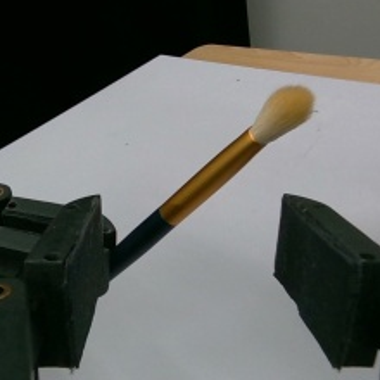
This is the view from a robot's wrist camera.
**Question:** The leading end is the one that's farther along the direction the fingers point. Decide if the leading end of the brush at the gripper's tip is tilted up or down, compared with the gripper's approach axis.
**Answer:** down

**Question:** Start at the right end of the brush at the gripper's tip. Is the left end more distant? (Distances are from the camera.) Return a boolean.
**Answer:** true

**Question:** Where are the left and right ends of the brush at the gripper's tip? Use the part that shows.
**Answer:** <105, 270> and <309, 91>

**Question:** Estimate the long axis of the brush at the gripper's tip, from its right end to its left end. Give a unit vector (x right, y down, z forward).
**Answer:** (-0.62, 0.56, 0.54)

